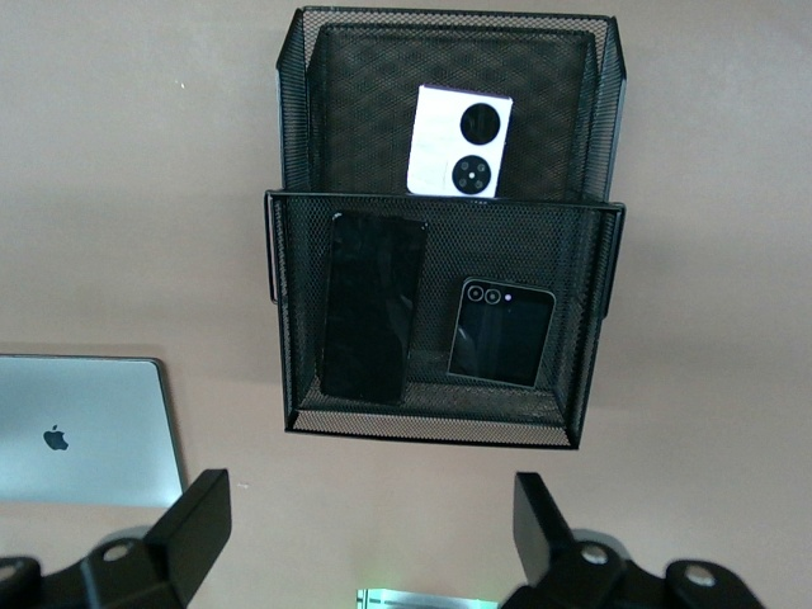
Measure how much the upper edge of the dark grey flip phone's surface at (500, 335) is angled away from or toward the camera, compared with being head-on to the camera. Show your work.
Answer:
Normal (right, down, forward): (-0.10, 0.32, -0.94)
Result: 22° toward the camera
